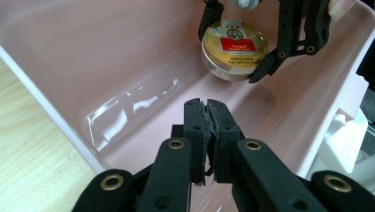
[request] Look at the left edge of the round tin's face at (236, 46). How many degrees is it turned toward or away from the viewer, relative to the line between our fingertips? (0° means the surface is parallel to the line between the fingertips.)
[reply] toward by 6°
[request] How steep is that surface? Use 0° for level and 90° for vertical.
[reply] 5°
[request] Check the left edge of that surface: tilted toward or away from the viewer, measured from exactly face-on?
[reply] toward
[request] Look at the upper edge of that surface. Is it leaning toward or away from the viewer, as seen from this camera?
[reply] away
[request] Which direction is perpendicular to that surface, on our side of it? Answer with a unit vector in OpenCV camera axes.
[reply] [0.11, -0.45, -0.89]
